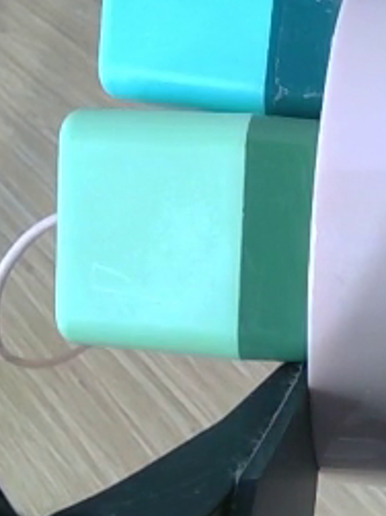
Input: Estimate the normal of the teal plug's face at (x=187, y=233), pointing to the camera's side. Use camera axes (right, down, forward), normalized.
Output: x=-0.36, y=0.04, z=-0.93
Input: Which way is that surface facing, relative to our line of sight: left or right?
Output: left
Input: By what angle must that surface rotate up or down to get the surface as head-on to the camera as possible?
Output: turn it up by 1°
